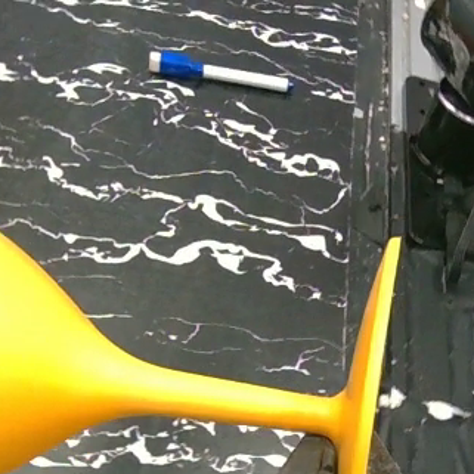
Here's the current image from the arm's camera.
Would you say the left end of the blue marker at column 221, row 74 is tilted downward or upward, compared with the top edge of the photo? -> up
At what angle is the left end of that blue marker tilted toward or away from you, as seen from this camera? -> toward by 6°
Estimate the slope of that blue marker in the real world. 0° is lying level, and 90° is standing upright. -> 2°
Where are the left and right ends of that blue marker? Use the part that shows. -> column 149, row 60 and column 290, row 86
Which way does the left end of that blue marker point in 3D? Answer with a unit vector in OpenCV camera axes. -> x=-0.99, y=-0.09, z=-0.15
